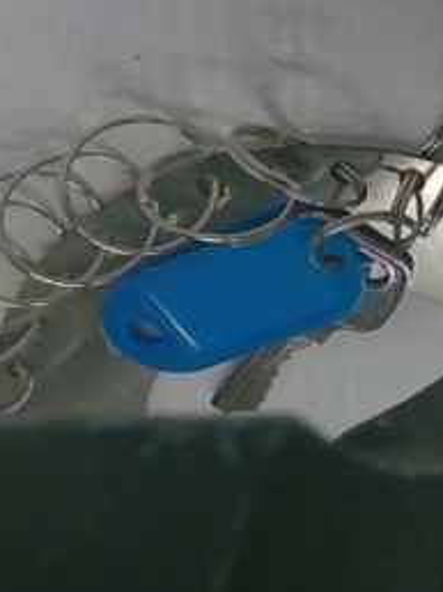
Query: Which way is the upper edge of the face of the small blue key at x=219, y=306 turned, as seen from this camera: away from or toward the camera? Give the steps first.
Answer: Normal (right, down, forward): x=-0.39, y=0.43, z=-0.81
Result: toward
